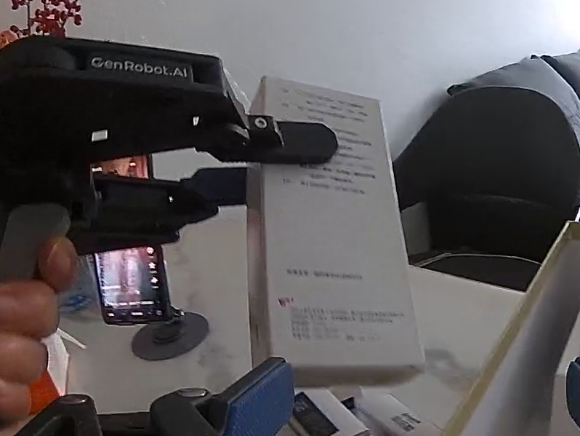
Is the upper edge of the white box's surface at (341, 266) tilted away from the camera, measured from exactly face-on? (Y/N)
Y
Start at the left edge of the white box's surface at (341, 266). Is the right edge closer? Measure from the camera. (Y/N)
N
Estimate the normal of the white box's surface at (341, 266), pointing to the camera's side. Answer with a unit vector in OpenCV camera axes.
x=0.25, y=-0.53, z=-0.81
